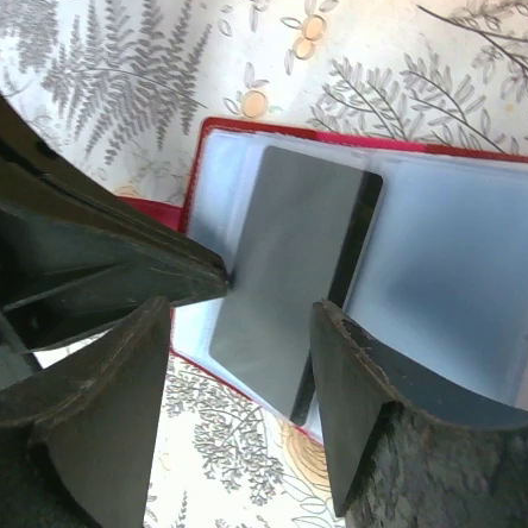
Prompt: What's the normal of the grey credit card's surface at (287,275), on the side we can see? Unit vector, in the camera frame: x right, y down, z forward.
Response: x=-0.65, y=-0.03, z=-0.76

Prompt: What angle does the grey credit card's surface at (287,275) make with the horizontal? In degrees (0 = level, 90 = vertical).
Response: 1 degree.

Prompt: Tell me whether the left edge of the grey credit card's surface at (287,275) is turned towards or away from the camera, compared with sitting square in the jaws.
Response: Away.

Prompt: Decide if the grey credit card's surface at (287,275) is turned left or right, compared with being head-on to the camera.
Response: Left.

